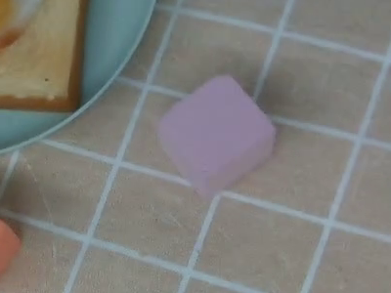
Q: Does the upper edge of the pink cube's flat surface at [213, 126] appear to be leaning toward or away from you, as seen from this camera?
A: Away
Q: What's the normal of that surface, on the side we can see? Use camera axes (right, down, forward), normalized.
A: (-0.01, -0.34, -0.94)
